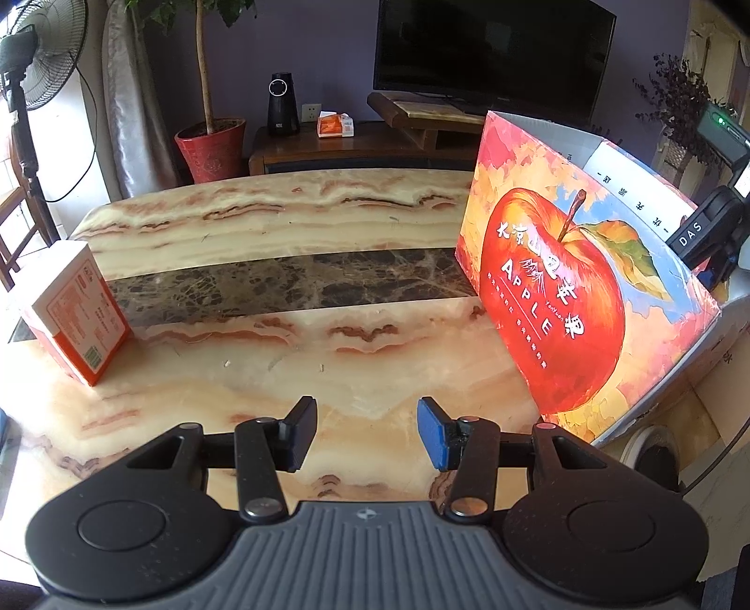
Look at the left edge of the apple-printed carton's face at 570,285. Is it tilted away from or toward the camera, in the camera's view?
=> away
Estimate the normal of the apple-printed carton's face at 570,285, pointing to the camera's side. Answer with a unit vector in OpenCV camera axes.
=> x=-0.97, y=0.12, z=-0.21
